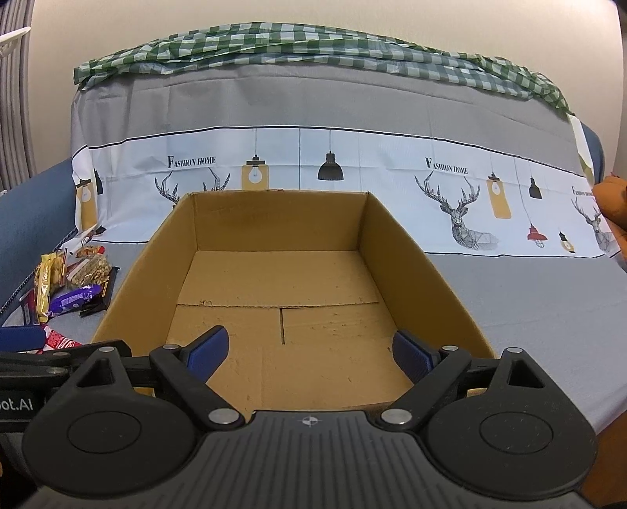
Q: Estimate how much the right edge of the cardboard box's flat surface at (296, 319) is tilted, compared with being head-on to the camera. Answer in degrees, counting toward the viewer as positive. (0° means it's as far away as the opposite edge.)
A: -2
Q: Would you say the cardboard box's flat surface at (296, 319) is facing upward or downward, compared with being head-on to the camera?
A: up
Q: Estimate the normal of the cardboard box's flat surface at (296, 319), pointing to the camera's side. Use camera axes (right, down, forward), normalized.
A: x=0.06, y=-0.84, z=-0.53
